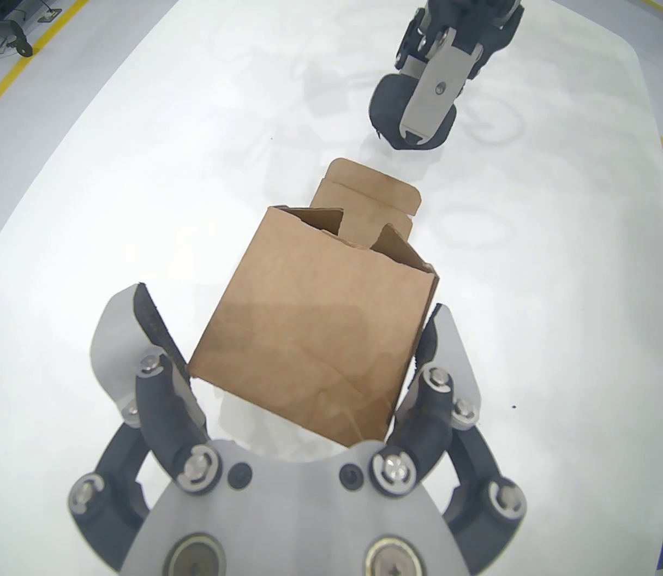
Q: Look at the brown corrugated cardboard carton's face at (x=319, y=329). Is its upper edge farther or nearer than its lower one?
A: Farther
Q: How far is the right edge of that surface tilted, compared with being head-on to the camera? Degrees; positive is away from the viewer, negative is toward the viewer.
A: 7
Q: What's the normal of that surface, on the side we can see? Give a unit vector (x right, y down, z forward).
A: [0.17, -0.32, -0.93]
